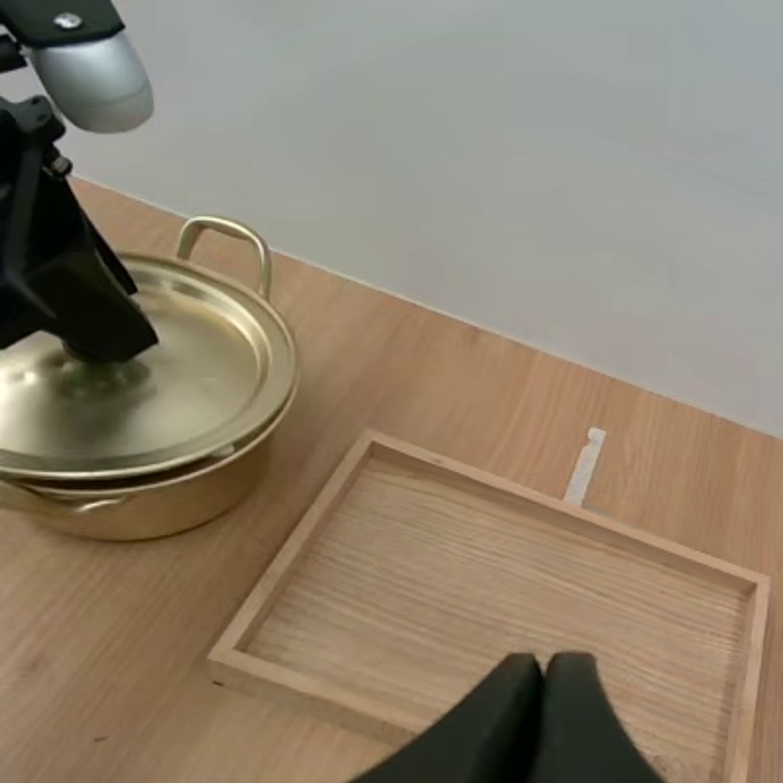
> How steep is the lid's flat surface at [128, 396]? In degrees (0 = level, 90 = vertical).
4°
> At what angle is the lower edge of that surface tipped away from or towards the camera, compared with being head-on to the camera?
towards the camera by 41°
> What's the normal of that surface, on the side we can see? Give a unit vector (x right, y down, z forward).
x=0.10, y=-0.66, z=-0.74
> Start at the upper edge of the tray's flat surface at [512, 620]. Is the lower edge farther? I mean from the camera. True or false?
false
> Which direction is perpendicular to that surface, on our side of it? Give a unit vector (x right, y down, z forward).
x=0.05, y=-0.70, z=-0.71
